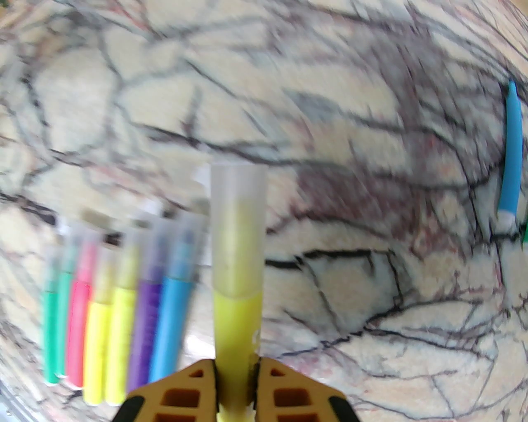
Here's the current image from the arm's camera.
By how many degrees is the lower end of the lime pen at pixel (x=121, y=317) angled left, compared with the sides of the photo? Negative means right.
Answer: 6
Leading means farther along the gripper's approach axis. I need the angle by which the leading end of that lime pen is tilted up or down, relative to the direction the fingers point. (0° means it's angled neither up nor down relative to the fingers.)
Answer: 60° up
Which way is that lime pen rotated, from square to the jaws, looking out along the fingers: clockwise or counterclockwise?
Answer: clockwise
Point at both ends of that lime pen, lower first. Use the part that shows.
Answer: (x=116, y=405) and (x=136, y=226)
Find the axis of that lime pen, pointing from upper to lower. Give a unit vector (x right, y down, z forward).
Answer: (-0.21, 0.97, -0.08)
